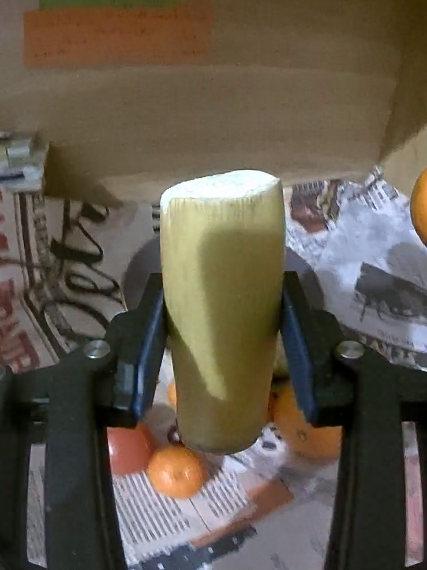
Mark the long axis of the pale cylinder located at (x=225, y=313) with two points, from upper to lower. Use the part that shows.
(x=224, y=171) and (x=227, y=453)

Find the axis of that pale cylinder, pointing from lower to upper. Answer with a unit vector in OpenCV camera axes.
(-0.02, -0.92, -0.39)

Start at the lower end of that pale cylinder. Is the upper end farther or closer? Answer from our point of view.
Closer

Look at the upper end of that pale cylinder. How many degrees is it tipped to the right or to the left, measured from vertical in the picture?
To the left by 1°

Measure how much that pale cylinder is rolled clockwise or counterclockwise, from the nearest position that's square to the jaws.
Counterclockwise by 1°

